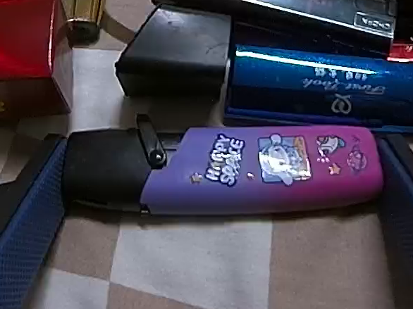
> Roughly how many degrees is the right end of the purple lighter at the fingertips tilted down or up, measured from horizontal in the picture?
up by 2 deg
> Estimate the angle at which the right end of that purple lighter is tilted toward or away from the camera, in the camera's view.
away by 3 deg
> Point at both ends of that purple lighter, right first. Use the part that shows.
[380, 160] and [63, 173]
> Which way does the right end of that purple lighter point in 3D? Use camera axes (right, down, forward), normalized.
[1.00, -0.04, 0.00]
